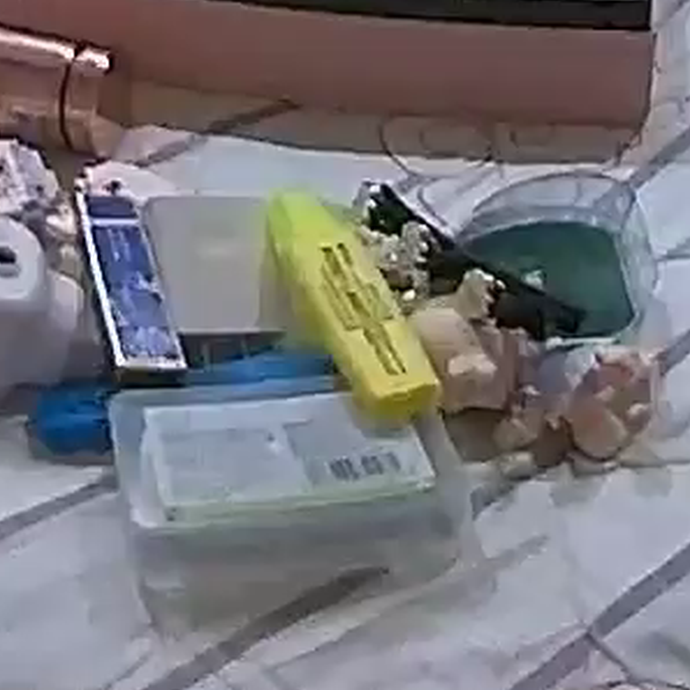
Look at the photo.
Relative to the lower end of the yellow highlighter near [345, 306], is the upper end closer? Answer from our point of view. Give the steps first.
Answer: Ends: upper [286, 190]; lower [407, 419]
Axis, lower to upper (right, down, forward): x=-0.31, y=-0.69, z=0.66
Result: No
